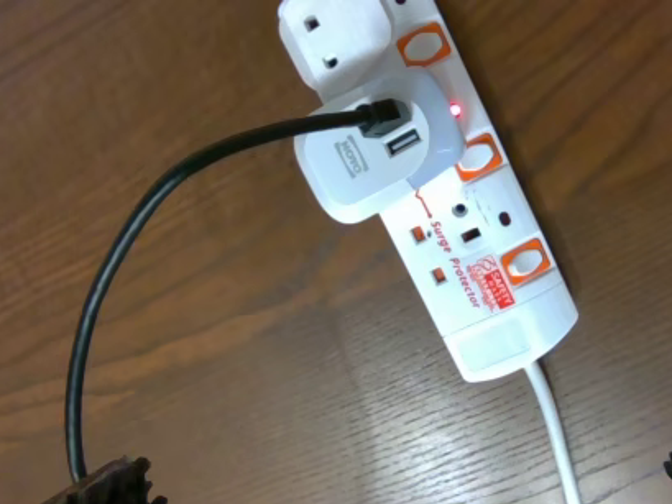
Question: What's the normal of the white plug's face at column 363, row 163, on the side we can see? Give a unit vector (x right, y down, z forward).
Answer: (-0.32, 0.26, -0.91)

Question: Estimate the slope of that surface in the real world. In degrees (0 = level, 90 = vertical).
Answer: 6 degrees.

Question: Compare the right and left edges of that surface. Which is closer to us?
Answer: The right edge.

